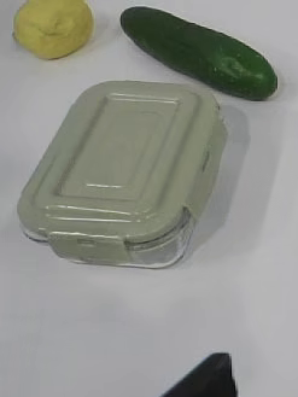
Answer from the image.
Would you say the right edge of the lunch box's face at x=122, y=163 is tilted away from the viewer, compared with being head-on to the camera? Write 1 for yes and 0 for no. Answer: 0
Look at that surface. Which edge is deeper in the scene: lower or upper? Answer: the upper edge
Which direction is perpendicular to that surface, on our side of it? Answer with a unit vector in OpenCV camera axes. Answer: [-0.25, -0.66, -0.71]
